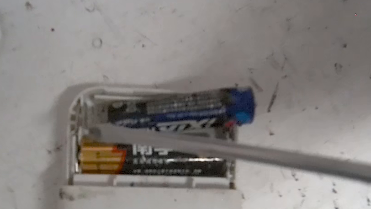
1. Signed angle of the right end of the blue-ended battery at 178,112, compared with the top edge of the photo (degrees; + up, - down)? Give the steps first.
Ends: right 254,108; left 106,116
Result: 3
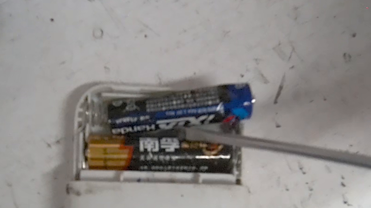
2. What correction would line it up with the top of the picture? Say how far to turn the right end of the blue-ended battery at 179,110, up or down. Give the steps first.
Ends: right 254,98; left 108,121
Result: Turn it down by 9°
